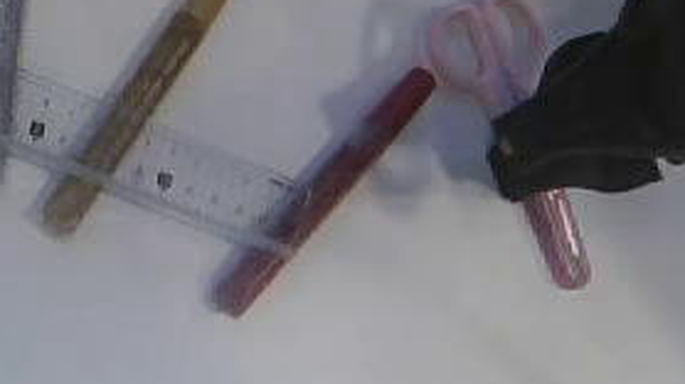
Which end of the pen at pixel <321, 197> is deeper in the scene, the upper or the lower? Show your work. Ends: lower <223, 313>; upper <428, 71>
Axis, upper to lower (right, down, forward): [-0.52, 0.65, -0.56]
Result: Upper.
